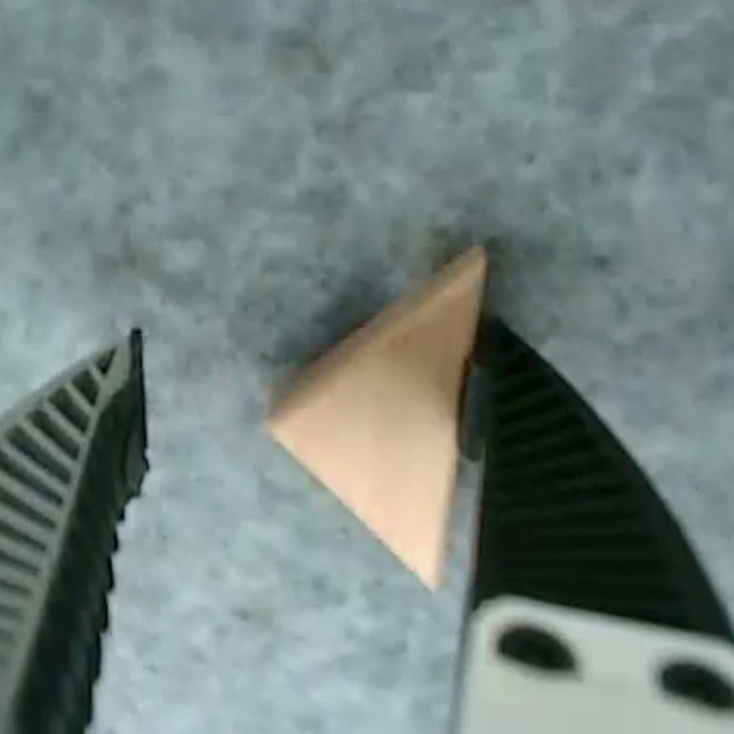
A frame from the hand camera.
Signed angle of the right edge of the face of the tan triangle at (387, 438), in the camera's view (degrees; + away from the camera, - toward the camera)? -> 5
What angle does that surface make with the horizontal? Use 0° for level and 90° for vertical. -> 2 degrees
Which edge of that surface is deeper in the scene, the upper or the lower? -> the lower edge
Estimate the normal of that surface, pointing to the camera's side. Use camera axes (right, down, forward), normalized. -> (0.05, 0.44, -0.90)
